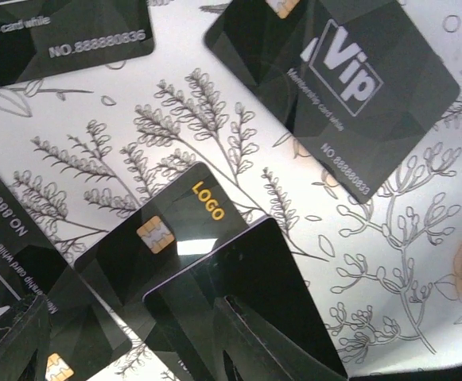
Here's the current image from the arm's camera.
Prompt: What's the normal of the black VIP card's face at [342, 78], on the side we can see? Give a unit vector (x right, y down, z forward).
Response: [0.45, 0.21, -0.87]

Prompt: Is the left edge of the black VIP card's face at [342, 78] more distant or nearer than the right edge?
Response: Nearer.

